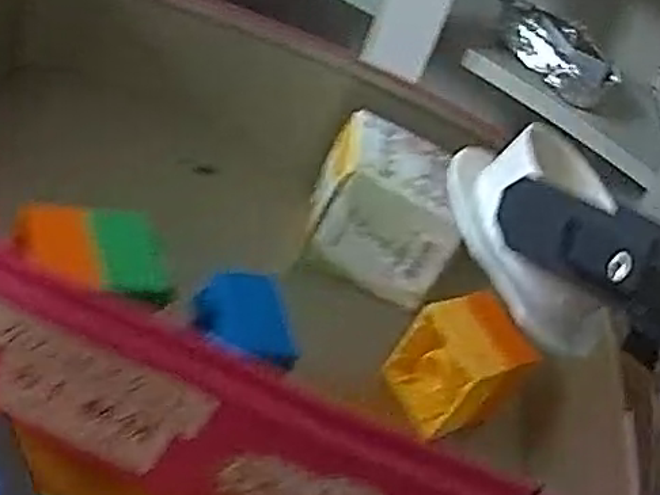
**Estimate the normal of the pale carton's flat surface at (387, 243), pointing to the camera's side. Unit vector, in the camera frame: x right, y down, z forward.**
(-0.12, 0.59, -0.80)

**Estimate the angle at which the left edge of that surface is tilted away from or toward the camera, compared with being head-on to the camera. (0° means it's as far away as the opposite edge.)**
5° away

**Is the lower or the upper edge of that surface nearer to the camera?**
Upper

